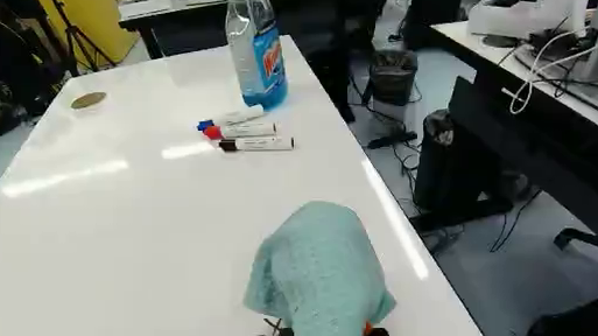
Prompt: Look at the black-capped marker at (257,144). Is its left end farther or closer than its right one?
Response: farther

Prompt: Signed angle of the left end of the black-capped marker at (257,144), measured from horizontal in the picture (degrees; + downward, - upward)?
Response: 2

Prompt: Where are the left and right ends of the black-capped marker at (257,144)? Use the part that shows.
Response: (219,145) and (294,142)

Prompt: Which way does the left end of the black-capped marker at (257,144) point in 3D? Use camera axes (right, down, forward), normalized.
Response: [-0.98, 0.05, 0.20]

